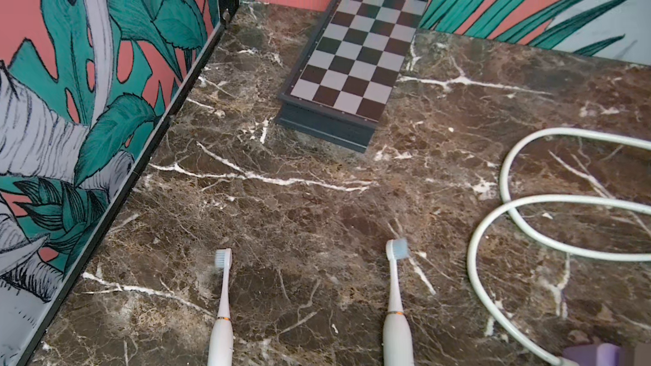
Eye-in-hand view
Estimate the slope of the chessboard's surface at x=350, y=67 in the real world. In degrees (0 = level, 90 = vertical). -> 1°.
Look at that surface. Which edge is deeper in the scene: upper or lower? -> The upper edge.
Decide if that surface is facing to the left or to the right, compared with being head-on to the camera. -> To the right.
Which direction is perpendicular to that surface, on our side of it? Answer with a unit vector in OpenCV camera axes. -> x=0.20, y=-0.58, z=-0.79
